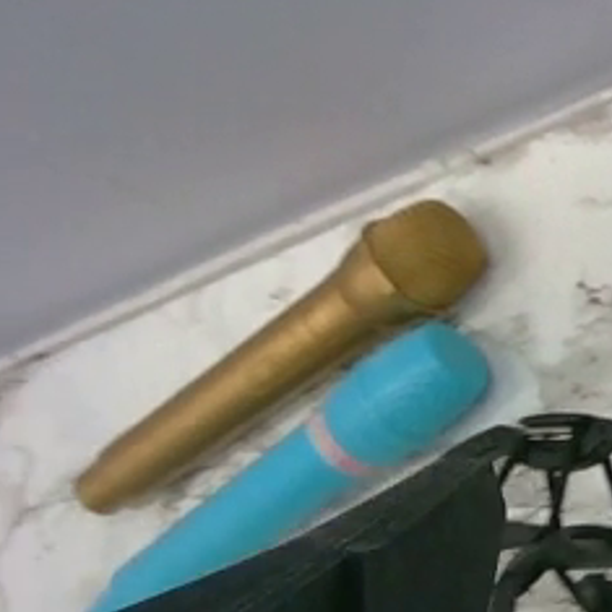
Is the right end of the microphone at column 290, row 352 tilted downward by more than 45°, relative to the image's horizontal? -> no
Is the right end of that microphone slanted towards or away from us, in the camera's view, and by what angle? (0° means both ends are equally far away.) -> 39° towards
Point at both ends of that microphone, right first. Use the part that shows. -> column 468, row 222 and column 84, row 503
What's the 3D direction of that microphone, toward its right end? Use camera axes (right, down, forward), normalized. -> (0.63, -0.52, -0.58)
